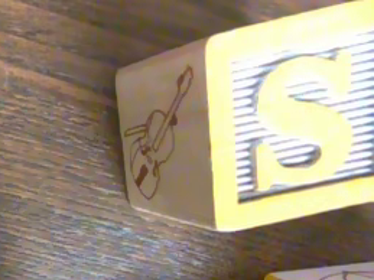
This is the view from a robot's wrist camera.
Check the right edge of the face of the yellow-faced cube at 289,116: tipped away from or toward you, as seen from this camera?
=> Away from me.
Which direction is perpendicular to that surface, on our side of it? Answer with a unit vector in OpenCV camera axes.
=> [0.49, 0.04, -0.87]
